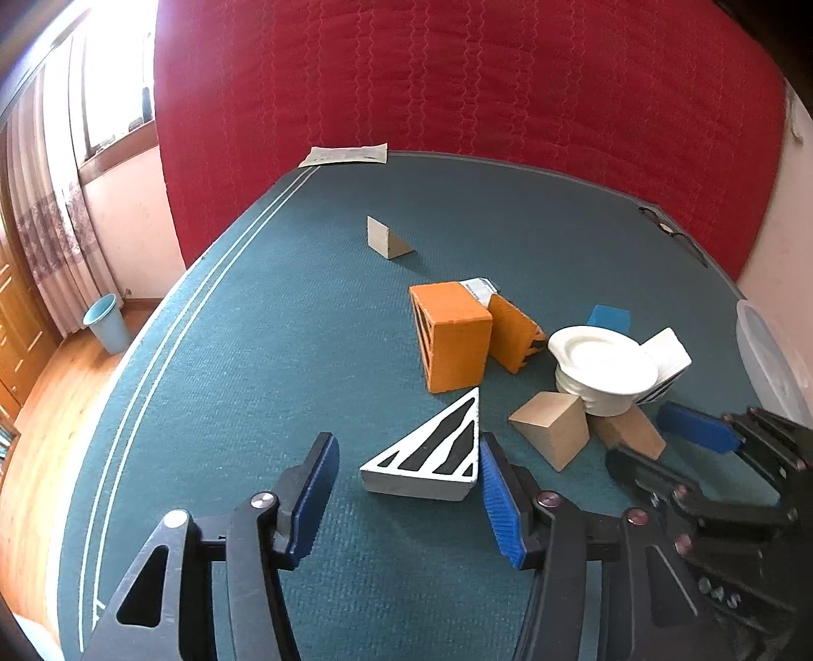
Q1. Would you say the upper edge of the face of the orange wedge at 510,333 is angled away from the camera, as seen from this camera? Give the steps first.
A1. Normal (right, down, forward): x=-0.72, y=0.44, z=-0.53
Result: no

